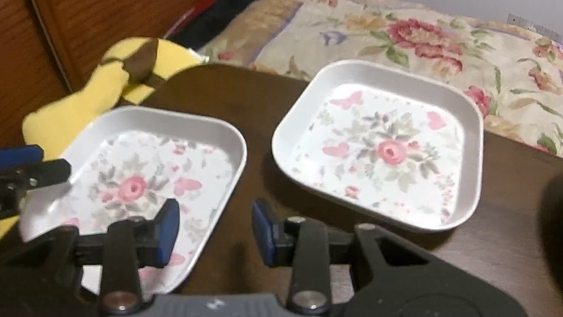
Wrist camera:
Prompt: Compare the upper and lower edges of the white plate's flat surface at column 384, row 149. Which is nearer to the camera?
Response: the lower edge

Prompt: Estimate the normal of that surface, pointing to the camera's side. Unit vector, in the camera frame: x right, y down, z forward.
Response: [-0.05, -0.64, -0.76]

